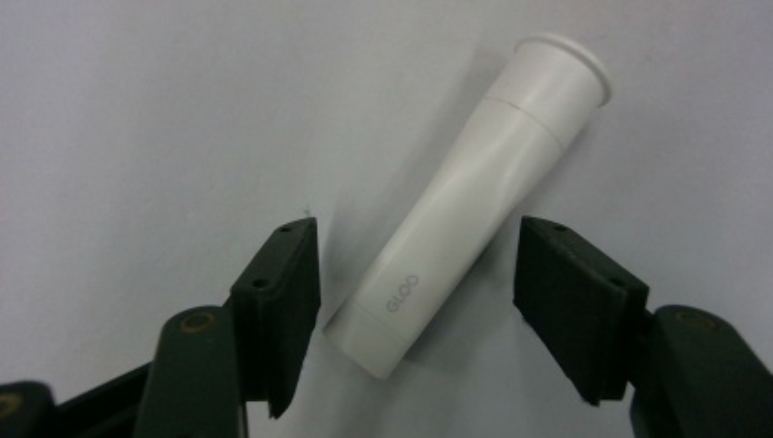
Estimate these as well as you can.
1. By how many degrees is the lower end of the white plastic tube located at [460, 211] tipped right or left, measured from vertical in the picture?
Left by 36°
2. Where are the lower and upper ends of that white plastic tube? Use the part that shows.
[354, 359] and [579, 44]
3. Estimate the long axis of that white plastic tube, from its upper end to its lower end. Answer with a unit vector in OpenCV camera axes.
(-0.57, 0.82, 0.08)
